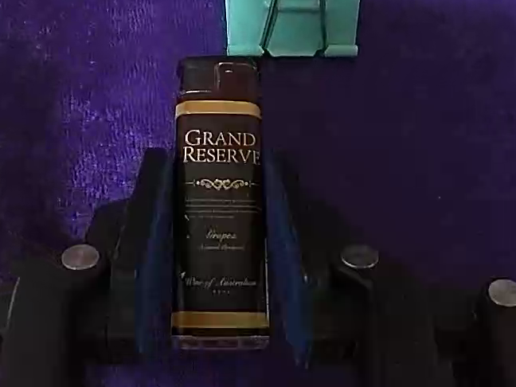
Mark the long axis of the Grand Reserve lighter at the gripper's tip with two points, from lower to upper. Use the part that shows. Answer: 222,348 and 219,57
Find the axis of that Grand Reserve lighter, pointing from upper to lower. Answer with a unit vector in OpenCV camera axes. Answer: x=0.04, y=0.97, z=-0.25
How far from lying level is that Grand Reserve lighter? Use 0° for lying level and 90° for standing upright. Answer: 1°.
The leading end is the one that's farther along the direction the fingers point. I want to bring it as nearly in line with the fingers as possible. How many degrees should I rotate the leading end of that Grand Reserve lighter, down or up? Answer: Turn it down by 42°.
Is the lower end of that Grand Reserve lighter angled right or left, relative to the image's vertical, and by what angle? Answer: Right by 1°.
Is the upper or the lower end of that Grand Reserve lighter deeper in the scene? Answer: Upper.
